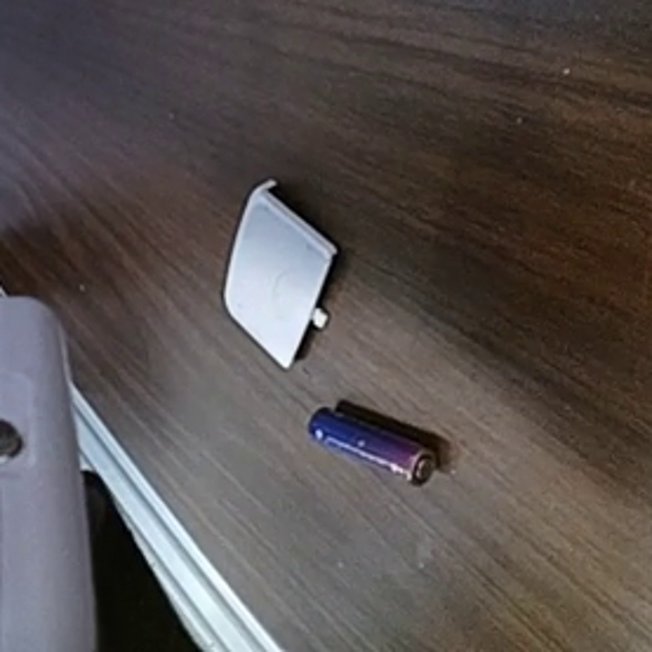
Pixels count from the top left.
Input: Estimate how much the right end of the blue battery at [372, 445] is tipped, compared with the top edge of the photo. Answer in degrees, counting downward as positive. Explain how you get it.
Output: Ends: right [434, 469]; left [310, 420]
Result: 22
